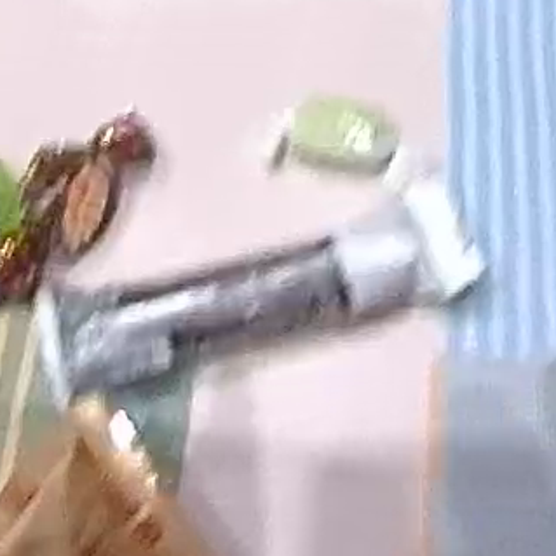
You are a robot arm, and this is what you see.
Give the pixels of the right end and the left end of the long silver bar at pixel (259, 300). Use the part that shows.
(473, 233) and (43, 357)
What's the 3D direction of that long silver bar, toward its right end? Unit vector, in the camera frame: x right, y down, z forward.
x=0.95, y=-0.28, z=0.10
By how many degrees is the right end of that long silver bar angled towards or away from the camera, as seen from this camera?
Away by 5°.
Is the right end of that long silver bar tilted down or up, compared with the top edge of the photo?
Up.
